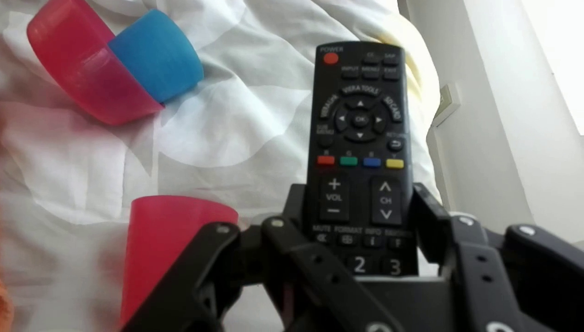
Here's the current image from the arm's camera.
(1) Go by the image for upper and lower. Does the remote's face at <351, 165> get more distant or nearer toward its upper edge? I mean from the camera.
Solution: More distant.
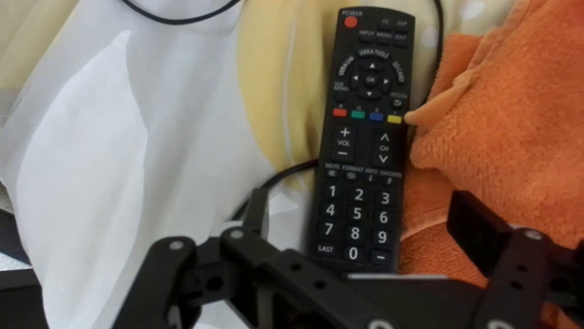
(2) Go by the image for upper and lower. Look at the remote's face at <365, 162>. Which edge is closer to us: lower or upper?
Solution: Lower.
